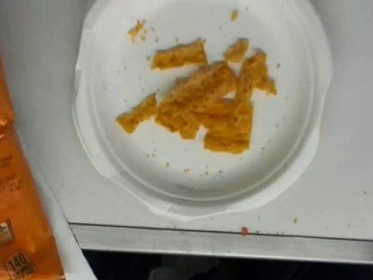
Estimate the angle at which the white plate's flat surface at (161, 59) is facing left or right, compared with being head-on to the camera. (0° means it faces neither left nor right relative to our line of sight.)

3 degrees left

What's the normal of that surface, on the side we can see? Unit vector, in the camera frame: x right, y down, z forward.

(-0.01, 0.19, -0.98)

